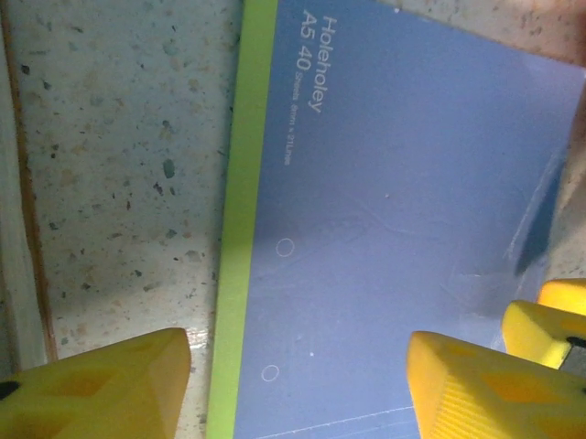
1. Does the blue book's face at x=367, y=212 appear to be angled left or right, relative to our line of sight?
Right
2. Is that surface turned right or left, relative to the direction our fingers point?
Right
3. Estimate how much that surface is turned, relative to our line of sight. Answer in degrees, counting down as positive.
13
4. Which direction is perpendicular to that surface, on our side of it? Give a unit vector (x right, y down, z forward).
(0.36, 0.21, -0.91)
